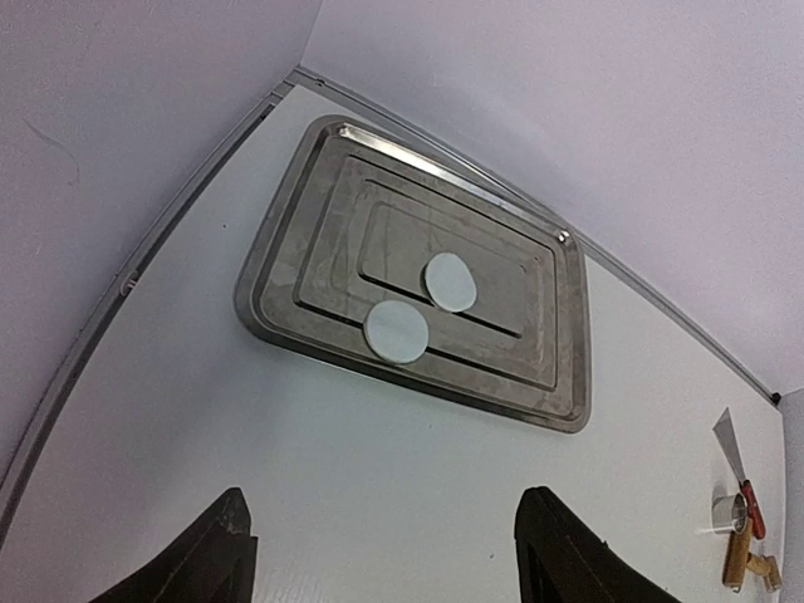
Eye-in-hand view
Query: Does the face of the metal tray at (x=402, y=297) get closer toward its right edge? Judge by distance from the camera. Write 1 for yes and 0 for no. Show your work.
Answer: Normal (right, down, forward): [0.42, -0.40, -0.82]
Result: 0
